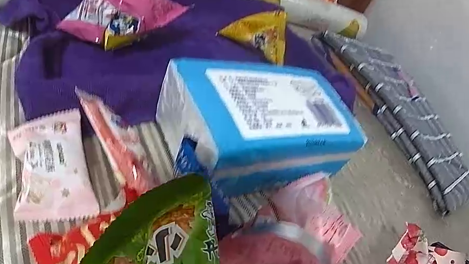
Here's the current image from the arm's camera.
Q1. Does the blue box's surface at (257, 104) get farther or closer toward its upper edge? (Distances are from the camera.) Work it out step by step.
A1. Normal (right, down, forward): (0.40, -0.64, -0.66)
Result: Farther

